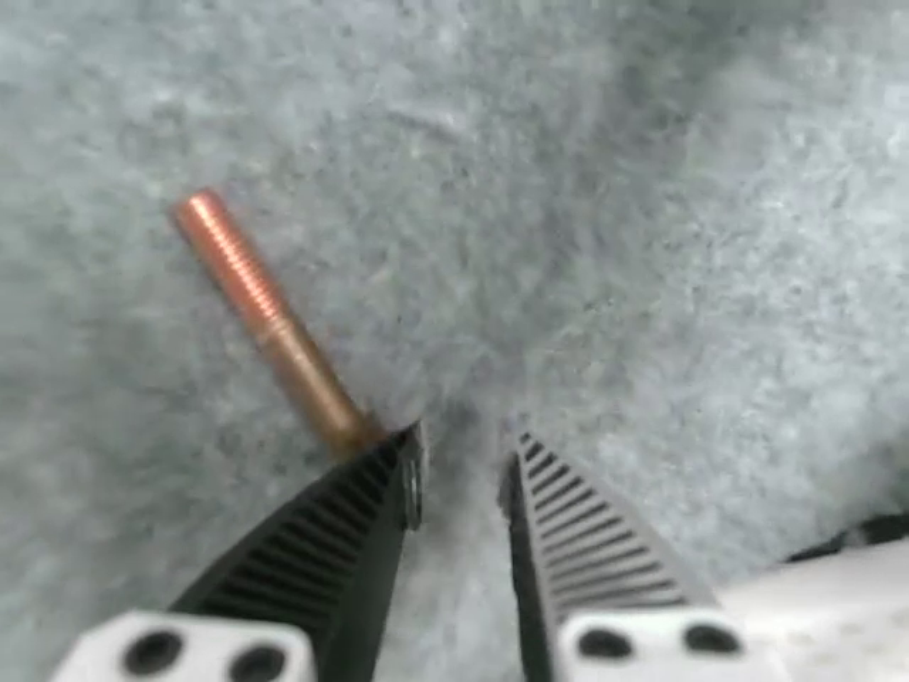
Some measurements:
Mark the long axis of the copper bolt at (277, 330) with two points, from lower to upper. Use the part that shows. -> (357, 456) and (190, 195)
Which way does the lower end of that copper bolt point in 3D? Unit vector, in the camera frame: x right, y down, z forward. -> (0.44, 0.83, 0.34)
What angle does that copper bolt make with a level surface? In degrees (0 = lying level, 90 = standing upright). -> 0 deg.
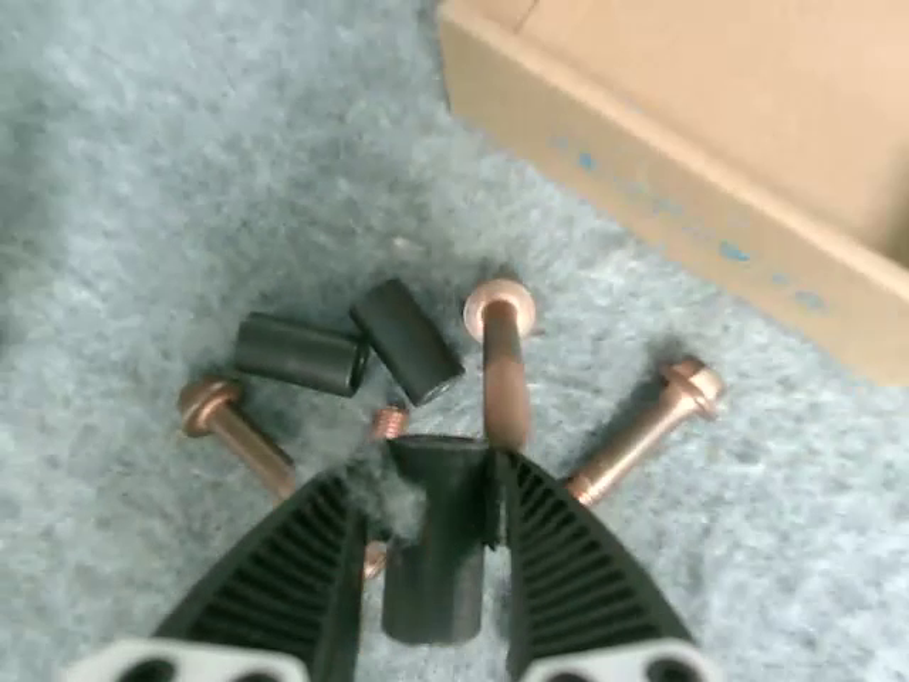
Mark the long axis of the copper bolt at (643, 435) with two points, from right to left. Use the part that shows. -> (712, 369) and (576, 499)
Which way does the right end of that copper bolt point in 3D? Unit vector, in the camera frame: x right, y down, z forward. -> (0.71, -0.70, -0.07)
